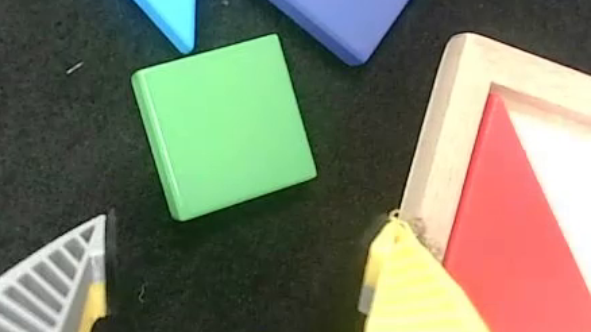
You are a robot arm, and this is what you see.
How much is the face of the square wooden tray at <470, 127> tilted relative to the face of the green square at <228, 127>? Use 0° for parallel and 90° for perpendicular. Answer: 1°.
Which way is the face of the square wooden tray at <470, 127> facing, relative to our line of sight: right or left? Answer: Right.
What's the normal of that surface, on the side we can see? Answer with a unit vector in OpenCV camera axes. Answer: x=0.40, y=0.02, z=-0.91
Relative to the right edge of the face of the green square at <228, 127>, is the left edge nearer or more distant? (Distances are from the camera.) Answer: Nearer.
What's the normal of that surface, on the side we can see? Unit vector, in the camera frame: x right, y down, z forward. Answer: x=0.39, y=0.03, z=-0.92
